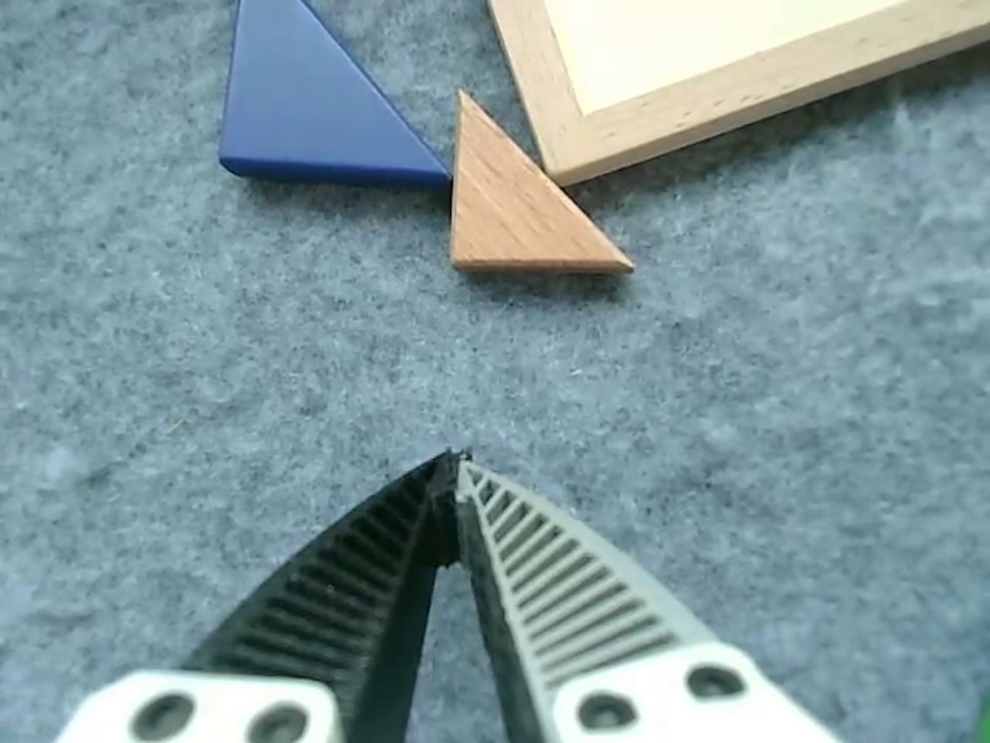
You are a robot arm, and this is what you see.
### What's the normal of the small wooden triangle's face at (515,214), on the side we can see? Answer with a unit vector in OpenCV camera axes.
[-0.15, 0.00, -0.99]

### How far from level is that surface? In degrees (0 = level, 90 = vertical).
5°

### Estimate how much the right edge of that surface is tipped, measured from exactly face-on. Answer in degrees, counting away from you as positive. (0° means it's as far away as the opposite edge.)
-7

